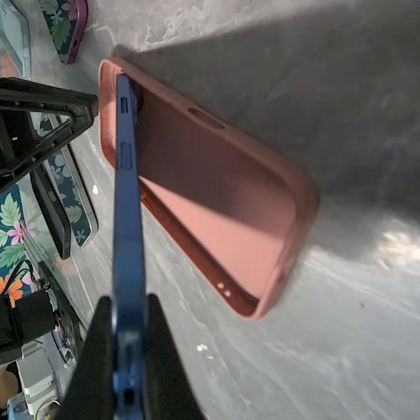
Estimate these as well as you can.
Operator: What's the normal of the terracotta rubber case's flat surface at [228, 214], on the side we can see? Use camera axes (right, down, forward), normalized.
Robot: [-0.71, 0.30, -0.63]
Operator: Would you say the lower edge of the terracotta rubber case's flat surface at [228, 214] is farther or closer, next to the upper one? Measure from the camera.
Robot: farther
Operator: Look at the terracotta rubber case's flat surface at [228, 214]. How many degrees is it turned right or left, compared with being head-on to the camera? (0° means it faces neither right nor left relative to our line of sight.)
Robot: left by 45°
